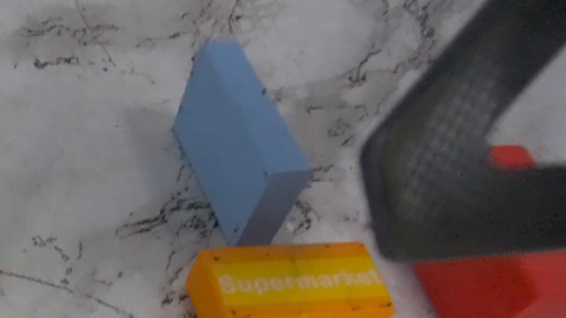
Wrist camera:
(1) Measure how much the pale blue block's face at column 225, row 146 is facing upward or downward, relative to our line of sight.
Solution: 2° upward
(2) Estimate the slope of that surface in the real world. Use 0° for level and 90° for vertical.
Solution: 89°
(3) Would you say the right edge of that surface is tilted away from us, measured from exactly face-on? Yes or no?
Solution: no
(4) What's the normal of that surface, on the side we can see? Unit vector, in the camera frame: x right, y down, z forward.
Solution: x=-0.79, y=-0.02, z=-0.62
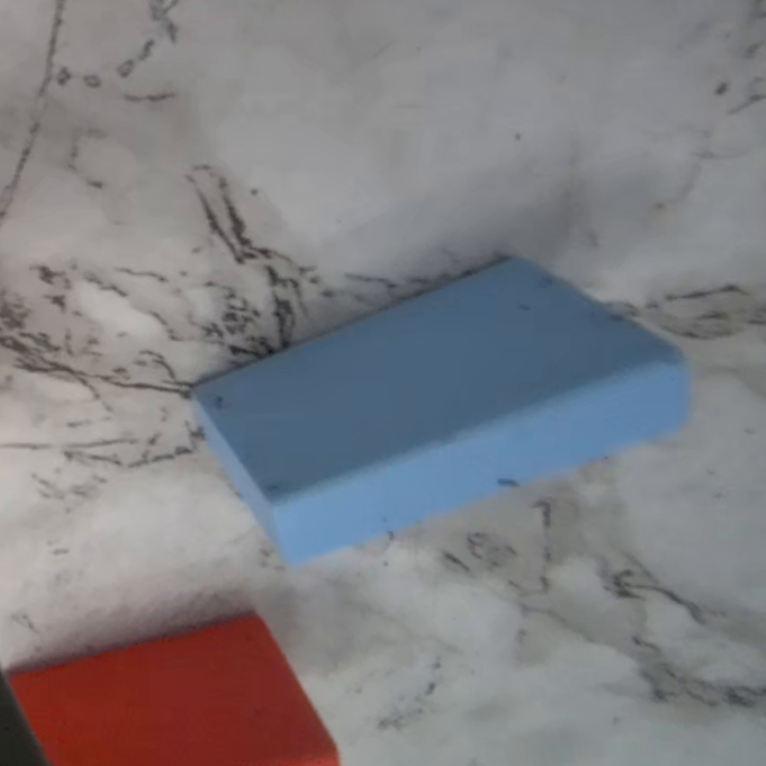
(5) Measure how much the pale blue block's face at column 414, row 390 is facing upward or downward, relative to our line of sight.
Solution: 43° upward
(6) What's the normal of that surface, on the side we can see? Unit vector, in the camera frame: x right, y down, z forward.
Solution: x=-0.07, y=-0.68, z=-0.72
